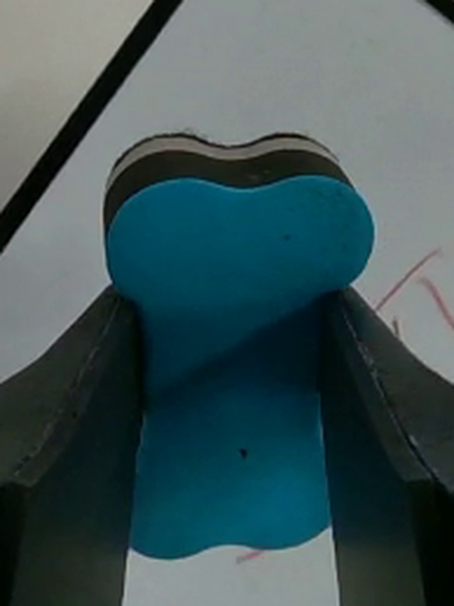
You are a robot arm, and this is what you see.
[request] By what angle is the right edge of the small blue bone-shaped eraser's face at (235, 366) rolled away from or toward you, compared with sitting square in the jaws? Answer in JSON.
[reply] {"direction": "away", "degrees": 8}
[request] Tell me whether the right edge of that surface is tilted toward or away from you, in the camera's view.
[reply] Away.
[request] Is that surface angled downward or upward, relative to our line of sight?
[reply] Down.
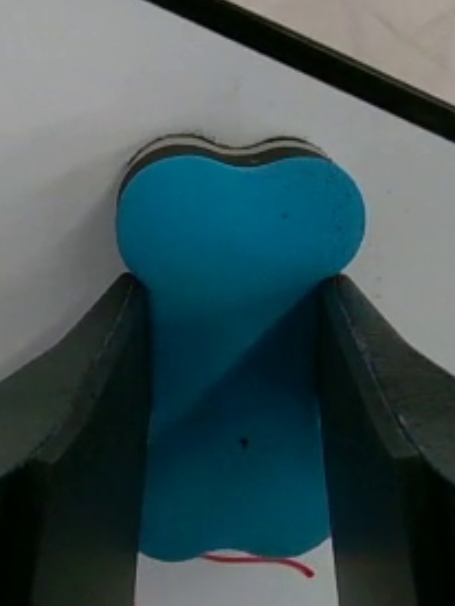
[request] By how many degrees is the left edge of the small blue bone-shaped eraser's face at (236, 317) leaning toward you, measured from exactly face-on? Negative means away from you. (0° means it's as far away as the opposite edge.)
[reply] 5
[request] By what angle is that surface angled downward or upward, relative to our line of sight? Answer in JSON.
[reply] {"direction": "down", "degrees": 20}
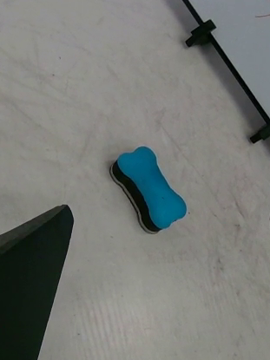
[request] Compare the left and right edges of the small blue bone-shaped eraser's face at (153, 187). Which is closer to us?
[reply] The left edge.
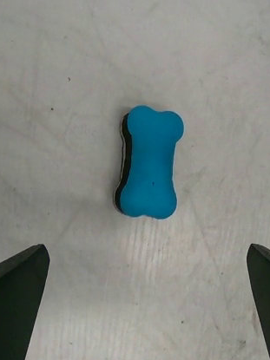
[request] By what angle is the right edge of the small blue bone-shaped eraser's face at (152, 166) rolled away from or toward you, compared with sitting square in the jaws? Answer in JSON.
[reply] {"direction": "away", "degrees": 18}
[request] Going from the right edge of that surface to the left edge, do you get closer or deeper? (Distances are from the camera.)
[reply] Closer.
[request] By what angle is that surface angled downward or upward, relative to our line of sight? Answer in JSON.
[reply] {"direction": "up", "degrees": 6}
